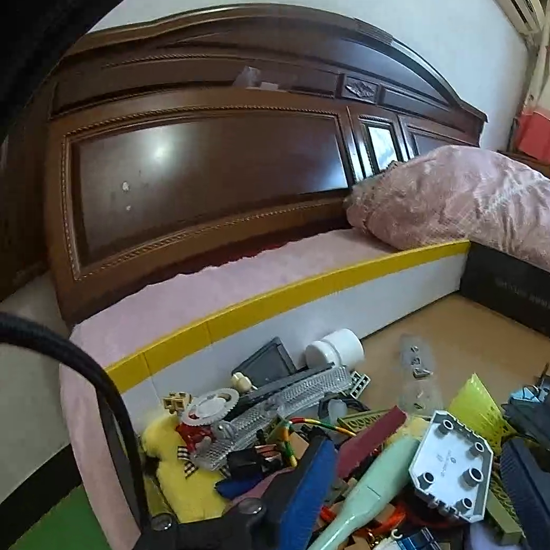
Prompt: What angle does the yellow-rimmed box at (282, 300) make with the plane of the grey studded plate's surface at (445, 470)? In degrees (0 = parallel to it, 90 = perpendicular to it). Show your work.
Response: Ends: right (468, 243); left (108, 379)
Axis, left to right (right, down, forward): [0.84, -0.24, 0.48]
Other normal: [0.28, -0.86, -0.43]
Result: 14°

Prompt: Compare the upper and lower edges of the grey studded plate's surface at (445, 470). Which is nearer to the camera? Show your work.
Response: Normal (right, down, forward): [0.28, -0.86, -0.43]
Result: The lower edge

